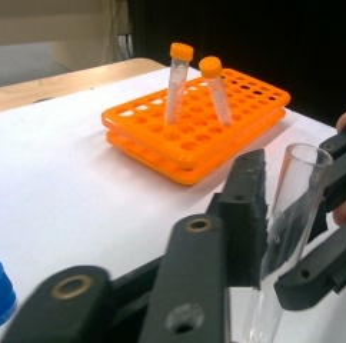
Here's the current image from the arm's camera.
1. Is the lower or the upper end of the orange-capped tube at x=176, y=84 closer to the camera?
Upper.
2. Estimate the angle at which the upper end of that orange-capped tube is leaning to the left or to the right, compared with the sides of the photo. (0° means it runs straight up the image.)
Right by 9°.
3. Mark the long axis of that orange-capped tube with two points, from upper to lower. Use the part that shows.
x=182, y=43 and x=170, y=124
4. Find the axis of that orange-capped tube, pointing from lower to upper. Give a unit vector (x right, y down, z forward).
x=0.12, y=-0.80, z=-0.59
